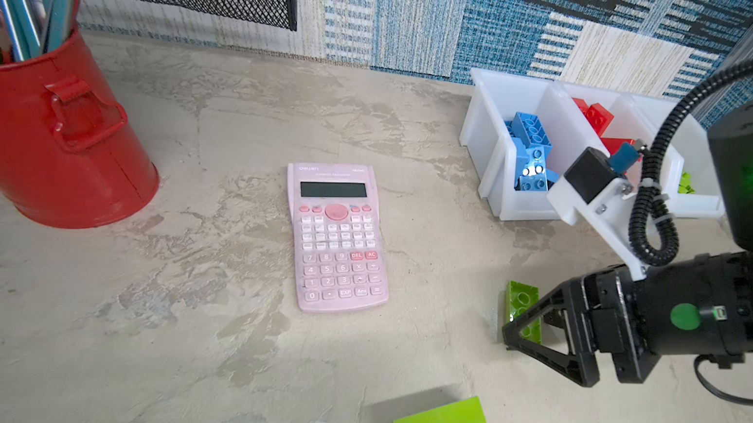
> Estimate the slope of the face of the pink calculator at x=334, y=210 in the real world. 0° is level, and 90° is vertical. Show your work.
Normal (right, down, forward): (0.11, -0.66, -0.75)
Up: (0.09, -0.69, -0.72)
Result: 3 degrees.
